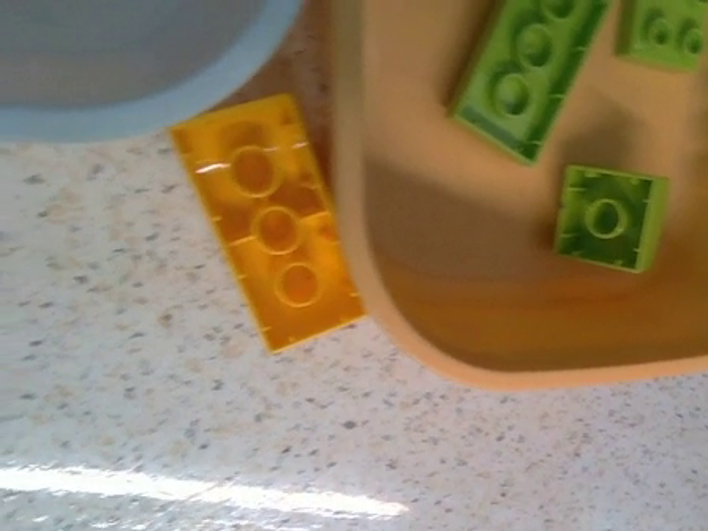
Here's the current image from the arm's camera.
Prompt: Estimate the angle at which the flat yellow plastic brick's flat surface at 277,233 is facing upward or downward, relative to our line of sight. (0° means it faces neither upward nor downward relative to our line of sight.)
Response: 6° downward

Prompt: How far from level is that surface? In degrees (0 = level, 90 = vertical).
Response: 4°

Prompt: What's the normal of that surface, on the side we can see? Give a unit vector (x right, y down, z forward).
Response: [0.18, 0.14, -0.97]

